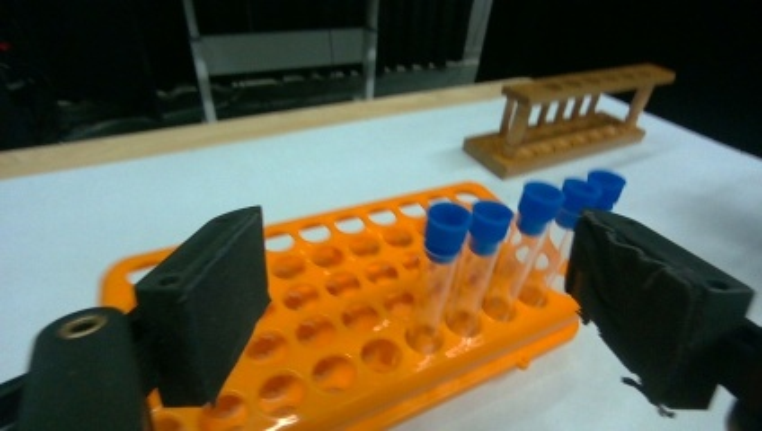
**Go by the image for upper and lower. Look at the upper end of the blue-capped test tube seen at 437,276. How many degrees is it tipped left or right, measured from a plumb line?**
0°

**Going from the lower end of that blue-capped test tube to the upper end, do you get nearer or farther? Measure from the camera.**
nearer

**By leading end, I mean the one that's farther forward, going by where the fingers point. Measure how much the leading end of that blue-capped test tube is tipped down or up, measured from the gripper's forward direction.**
down by 66°

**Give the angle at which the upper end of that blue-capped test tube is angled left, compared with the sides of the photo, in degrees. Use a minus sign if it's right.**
-14

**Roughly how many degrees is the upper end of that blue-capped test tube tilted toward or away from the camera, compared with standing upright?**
toward the camera by 3°

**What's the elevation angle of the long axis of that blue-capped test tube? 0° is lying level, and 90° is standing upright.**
87°

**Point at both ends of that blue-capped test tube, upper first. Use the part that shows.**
456,204 and 418,352

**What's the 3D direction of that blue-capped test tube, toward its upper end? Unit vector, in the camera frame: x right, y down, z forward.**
(0.07, -0.75, -0.66)

